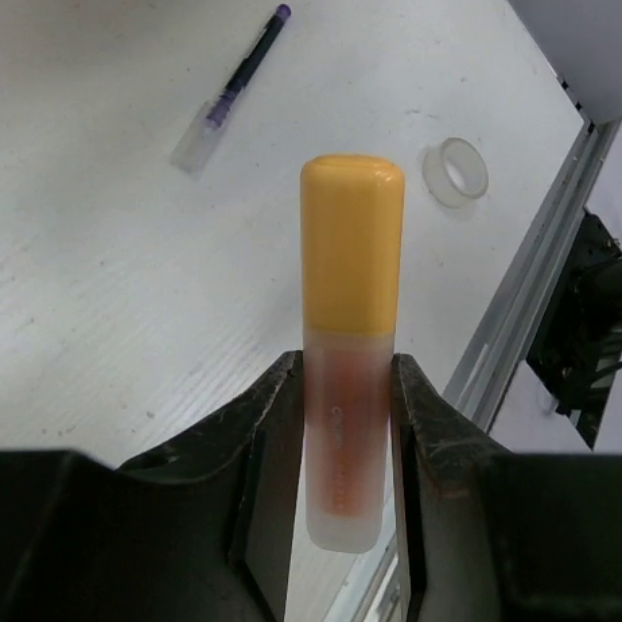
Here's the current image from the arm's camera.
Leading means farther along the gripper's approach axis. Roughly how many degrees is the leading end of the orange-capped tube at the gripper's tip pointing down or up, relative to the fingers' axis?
up by 62°
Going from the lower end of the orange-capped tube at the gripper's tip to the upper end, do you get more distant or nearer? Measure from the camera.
nearer
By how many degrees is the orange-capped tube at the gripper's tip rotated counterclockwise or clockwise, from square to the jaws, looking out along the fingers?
clockwise by 3°
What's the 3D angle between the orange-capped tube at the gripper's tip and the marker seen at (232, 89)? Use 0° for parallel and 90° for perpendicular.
51°
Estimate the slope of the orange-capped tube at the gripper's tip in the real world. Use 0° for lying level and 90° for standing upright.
31°
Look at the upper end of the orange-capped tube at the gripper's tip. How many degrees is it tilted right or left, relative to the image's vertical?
right by 2°
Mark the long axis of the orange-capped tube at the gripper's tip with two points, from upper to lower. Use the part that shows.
(355, 155) and (344, 552)
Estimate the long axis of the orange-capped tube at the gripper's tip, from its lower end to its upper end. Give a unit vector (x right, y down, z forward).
(0.00, -0.92, -0.39)
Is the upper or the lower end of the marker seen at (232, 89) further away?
the upper end
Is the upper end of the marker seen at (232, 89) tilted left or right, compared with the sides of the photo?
right
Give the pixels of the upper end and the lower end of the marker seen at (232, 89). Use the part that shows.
(288, 6) and (181, 169)
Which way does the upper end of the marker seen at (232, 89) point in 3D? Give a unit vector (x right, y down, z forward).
(0.37, -0.85, 0.38)
